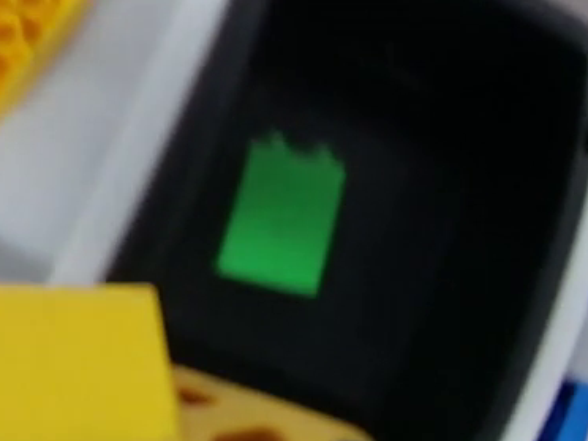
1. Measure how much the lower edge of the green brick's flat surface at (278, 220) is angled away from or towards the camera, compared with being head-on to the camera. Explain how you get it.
Normal (right, down, forward): x=0.23, y=-0.05, z=-0.97
Result: 3 degrees towards the camera.
